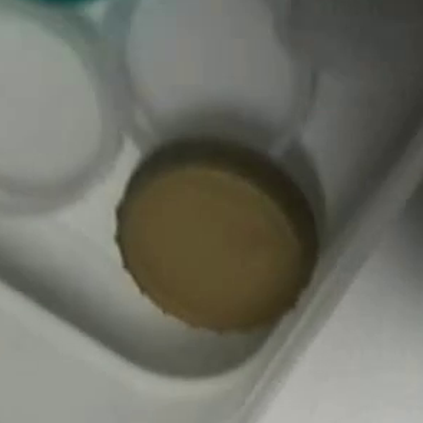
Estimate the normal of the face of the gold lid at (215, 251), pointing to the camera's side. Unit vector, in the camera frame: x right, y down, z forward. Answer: (-0.18, 0.37, -0.91)
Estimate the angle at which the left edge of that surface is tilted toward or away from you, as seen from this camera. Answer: 11° away
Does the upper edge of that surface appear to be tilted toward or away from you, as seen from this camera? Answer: toward
